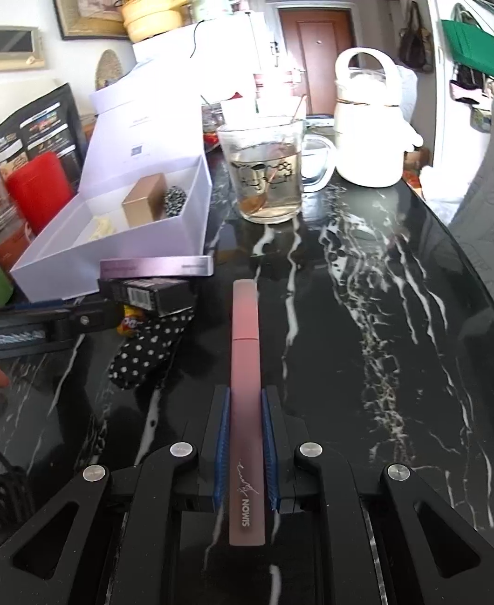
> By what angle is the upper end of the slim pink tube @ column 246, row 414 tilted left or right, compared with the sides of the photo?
1° left.
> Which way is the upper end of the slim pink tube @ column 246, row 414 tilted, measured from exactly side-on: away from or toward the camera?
Away from the camera.
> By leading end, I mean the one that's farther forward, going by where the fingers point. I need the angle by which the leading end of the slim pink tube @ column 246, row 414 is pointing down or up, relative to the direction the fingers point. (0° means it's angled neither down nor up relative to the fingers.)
38° up.
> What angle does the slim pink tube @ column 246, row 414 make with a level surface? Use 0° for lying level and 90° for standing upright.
6°.
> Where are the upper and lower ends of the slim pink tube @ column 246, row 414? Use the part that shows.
column 244, row 279 and column 247, row 546
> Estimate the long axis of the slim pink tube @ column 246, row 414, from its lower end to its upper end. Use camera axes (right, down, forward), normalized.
(-0.01, -0.77, 0.64)
